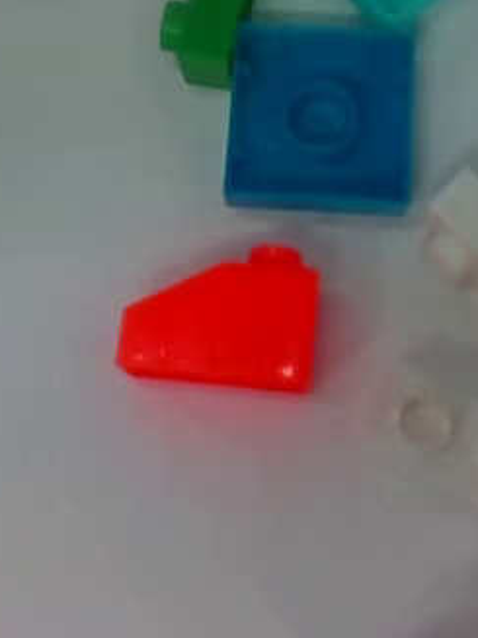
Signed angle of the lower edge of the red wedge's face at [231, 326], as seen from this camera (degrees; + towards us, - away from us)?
7

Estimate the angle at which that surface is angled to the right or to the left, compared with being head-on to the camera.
To the left by 2°

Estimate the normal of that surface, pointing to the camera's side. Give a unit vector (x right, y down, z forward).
x=-0.02, y=-0.13, z=-0.99

